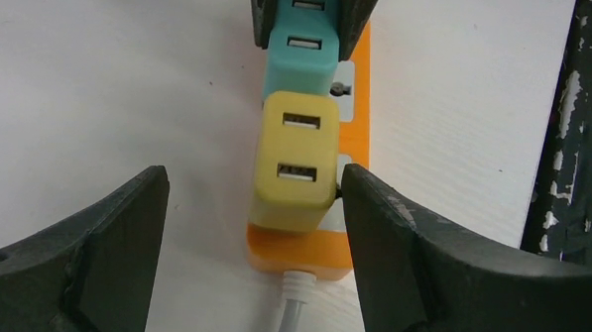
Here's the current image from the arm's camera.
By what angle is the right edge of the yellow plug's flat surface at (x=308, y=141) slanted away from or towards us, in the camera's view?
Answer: 6° away
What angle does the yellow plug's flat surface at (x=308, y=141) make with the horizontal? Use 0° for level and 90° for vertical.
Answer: 6°
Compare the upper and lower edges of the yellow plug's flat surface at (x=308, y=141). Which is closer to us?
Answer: lower
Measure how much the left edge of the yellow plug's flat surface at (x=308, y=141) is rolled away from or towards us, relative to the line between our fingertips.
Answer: 0°
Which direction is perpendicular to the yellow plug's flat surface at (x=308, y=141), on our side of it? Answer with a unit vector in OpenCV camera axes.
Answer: [0.08, -0.25, -0.97]
